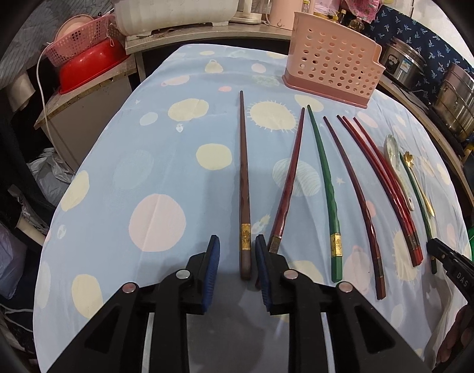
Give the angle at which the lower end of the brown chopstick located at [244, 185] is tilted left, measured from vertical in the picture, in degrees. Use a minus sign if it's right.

-1

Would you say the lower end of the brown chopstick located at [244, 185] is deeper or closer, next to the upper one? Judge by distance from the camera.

closer

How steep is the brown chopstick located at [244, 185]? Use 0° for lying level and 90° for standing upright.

1°

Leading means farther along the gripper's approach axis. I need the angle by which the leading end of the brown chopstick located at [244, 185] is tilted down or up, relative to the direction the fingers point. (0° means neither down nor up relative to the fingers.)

up by 42°

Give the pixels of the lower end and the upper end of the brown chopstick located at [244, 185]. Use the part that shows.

[245, 280] and [241, 90]

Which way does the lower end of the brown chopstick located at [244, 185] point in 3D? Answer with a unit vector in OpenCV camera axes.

(0.00, 0.83, -0.56)

